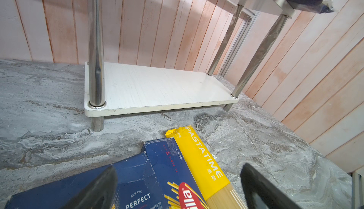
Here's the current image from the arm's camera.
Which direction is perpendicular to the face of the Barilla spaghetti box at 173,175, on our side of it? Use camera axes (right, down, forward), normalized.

x=0.33, y=-0.79, z=-0.51

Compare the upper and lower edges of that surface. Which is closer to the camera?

lower

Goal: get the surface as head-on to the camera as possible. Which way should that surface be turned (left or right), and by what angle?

turn it left by 20°

